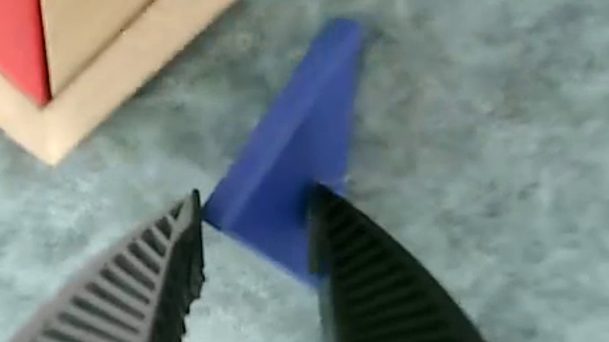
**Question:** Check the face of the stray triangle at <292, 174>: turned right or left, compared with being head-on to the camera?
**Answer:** Right.

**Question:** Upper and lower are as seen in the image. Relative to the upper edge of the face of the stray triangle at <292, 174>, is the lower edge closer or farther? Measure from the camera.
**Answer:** Farther.

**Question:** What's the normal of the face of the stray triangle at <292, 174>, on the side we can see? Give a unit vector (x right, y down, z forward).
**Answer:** [0.63, 0.40, -0.67]

